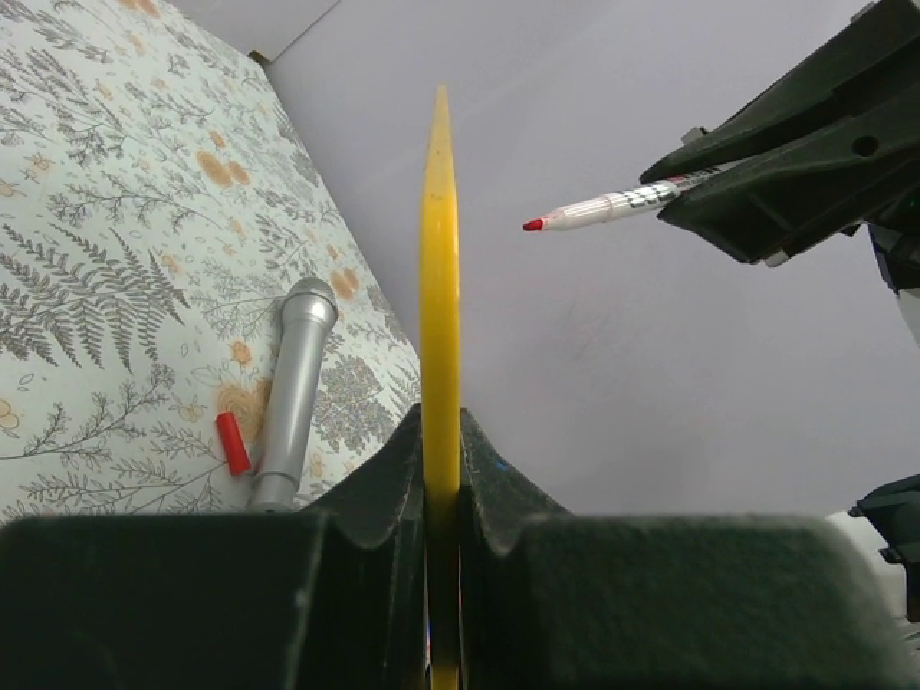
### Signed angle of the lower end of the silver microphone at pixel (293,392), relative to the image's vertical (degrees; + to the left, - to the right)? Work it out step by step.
Ends: lower (271,512); upper (313,278)
Result: 10

